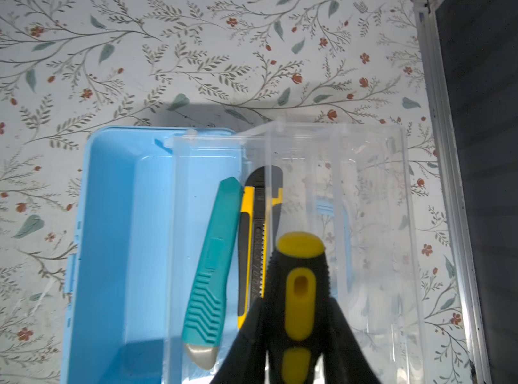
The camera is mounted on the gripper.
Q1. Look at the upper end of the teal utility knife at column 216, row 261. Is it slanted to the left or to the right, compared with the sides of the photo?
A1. to the right

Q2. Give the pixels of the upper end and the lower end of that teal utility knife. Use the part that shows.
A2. column 232, row 177 and column 195, row 370

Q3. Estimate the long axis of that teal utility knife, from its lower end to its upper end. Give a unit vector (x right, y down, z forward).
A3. [0.16, -0.97, 0.17]

